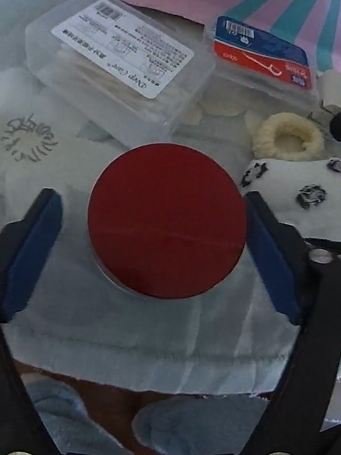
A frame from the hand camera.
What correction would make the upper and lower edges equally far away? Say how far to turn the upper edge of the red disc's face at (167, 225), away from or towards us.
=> turn it towards us by 6°
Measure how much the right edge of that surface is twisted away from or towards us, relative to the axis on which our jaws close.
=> away from us by 5°
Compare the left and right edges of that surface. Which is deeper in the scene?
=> the right edge
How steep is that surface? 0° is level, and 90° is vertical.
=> 9°
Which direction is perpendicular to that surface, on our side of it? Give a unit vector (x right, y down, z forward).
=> (0.17, -0.10, -0.98)
